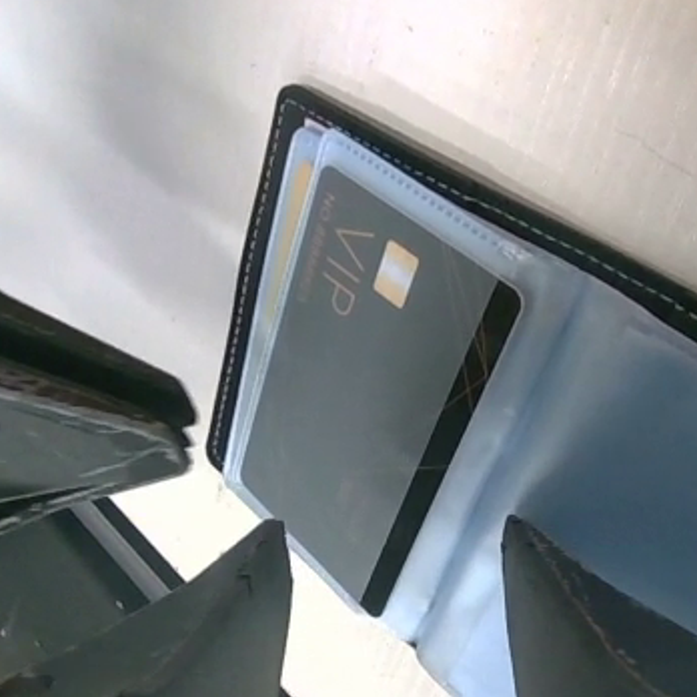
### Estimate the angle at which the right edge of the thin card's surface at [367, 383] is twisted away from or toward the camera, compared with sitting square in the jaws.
Toward by 41 deg.

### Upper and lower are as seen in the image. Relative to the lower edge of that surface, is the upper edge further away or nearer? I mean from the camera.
Nearer.

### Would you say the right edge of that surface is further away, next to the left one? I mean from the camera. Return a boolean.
False

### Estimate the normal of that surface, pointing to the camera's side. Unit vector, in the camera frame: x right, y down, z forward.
[-0.71, 0.18, -0.68]

